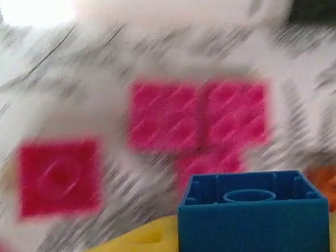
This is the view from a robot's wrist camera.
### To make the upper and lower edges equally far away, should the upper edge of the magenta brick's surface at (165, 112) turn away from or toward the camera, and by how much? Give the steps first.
Normal (right, down, forward): (0.08, -0.09, -0.99)
Result: turn it toward the camera by 7 deg

